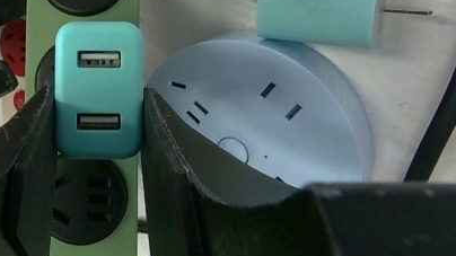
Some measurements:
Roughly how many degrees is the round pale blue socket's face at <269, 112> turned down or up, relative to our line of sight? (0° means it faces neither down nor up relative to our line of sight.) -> down by 13°
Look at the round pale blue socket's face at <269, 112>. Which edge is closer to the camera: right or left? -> right
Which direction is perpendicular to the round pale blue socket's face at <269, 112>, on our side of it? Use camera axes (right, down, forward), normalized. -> x=-0.38, y=0.24, z=-0.90
